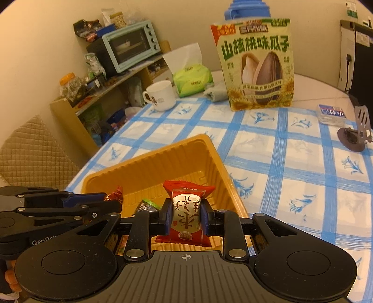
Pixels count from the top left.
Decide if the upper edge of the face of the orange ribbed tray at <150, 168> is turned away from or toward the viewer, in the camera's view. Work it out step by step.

Normal (right, down, forward): (0.12, 0.41, -0.90)
Result: toward the viewer

